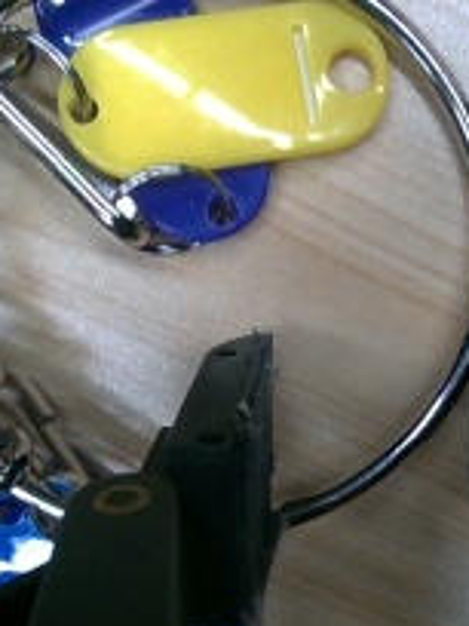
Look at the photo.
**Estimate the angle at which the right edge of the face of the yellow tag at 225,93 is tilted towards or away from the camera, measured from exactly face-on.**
away by 2 deg

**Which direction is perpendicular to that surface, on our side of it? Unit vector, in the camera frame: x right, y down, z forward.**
(0.05, 0.08, -1.00)

